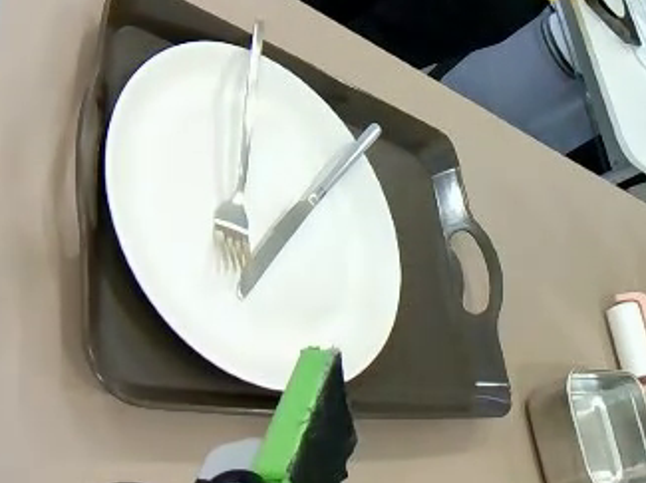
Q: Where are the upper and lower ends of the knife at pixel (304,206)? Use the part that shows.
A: (376,124) and (233,290)
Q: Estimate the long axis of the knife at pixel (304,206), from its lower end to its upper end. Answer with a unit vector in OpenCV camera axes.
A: [0.48, -0.61, 0.64]
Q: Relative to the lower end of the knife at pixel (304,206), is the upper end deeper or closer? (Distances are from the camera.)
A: Deeper
